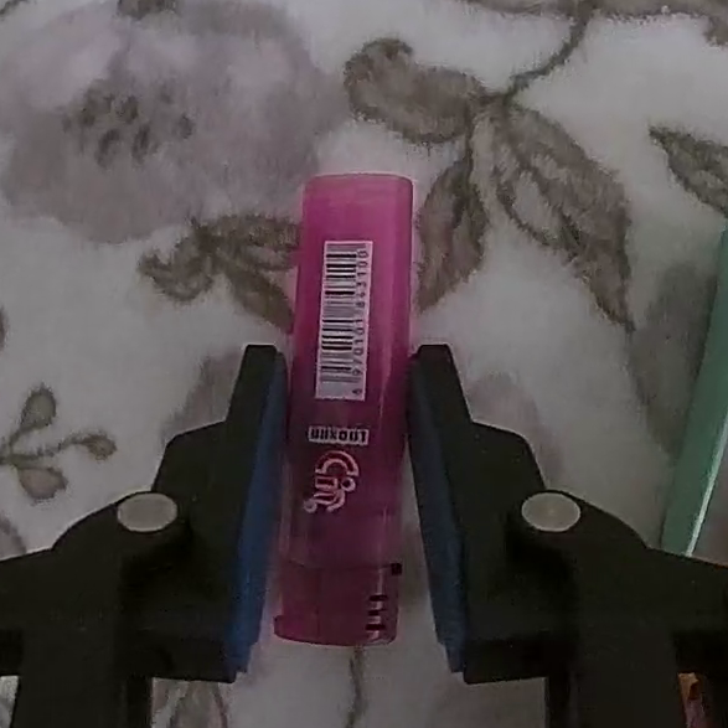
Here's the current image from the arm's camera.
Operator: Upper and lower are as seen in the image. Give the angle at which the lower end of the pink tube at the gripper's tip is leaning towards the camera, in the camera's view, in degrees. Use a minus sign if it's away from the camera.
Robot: 1
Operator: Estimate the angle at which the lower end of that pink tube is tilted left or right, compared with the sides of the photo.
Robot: Left by 1°.
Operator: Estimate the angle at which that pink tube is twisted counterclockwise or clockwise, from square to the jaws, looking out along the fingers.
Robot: Clockwise by 1°.
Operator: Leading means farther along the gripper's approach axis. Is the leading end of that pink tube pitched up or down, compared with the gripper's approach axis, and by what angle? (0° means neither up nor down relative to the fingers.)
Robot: Up by 56°.
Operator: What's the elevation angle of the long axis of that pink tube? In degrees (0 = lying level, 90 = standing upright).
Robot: 1°.
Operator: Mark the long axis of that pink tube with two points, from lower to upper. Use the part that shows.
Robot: (341,645) and (347,174)
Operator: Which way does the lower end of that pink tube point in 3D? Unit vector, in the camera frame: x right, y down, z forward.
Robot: (-0.01, 1.00, -0.08)
